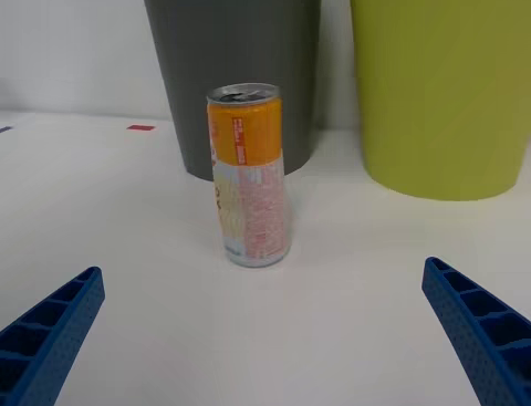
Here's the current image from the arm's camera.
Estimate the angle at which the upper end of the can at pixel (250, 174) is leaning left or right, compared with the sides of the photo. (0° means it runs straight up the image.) 5 deg left.
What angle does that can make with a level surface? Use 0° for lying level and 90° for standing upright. 89 deg.
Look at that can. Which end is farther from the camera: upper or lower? The lower end.
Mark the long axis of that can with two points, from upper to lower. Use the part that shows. (242, 83) and (259, 266)
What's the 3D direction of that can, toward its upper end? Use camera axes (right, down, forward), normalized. (-0.07, -0.86, -0.51)
